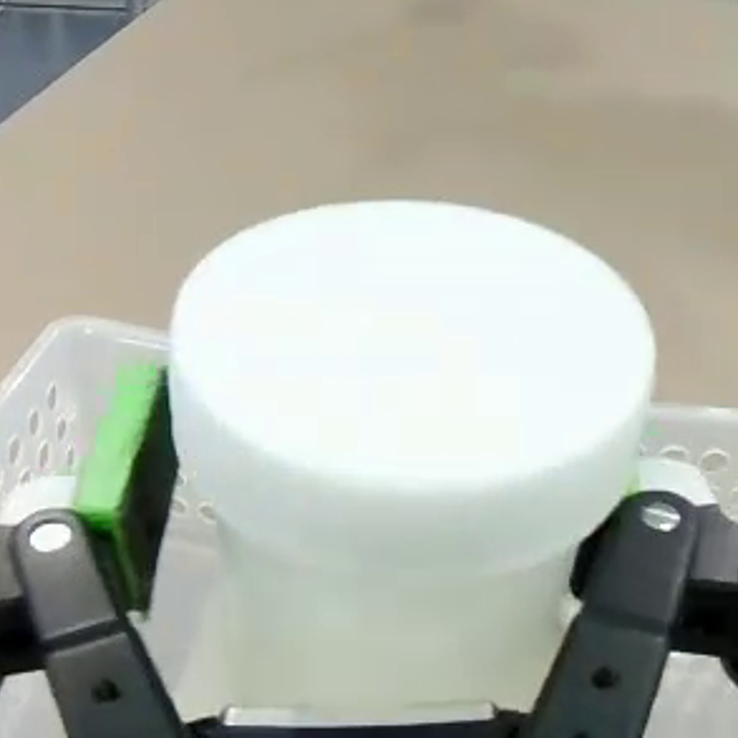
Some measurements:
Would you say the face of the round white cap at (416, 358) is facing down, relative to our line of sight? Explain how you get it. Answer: Normal (right, down, forward): [0.00, -0.77, -0.64]
Result: No.
